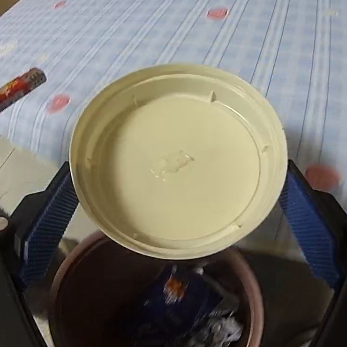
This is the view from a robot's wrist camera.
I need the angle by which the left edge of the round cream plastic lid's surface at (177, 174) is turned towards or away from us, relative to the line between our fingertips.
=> 3° away from us
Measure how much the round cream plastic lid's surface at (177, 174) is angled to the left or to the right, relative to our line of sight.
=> 3° to the left
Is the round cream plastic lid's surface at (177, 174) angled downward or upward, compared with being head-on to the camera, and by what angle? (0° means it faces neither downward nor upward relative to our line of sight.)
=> 20° upward
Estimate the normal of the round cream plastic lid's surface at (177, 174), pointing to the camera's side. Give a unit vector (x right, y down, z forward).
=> (-0.06, -0.34, -0.94)
